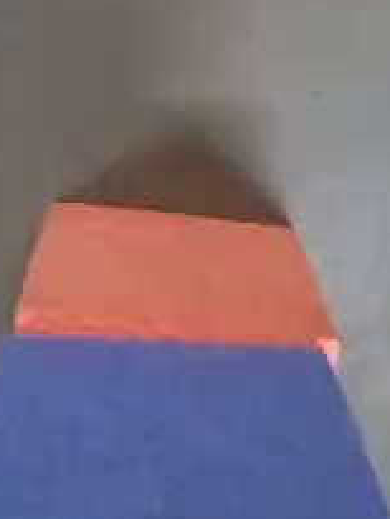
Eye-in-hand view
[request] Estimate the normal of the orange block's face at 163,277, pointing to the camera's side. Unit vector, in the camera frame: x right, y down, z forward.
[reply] [0.12, -0.93, -0.36]
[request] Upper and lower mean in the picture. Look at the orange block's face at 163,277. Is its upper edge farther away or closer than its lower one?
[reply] Farther away
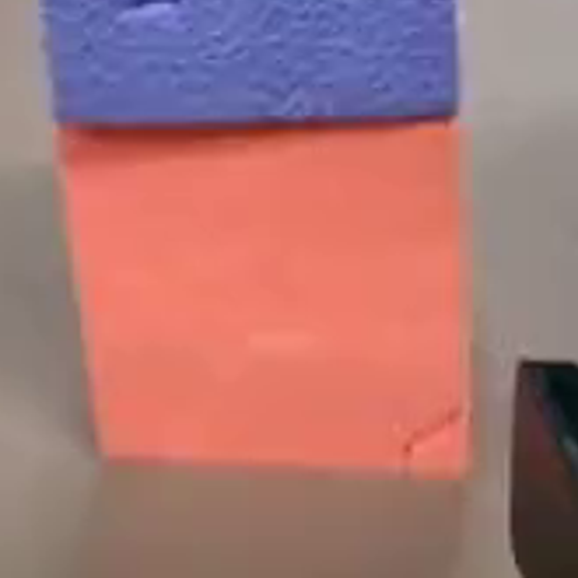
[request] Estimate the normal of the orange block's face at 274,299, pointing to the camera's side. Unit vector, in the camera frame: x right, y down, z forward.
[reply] [-0.08, 0.55, -0.83]
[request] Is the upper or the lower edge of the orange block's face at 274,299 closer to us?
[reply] The upper edge
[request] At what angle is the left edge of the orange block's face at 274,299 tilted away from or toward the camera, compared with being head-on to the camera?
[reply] 6 degrees away from the camera
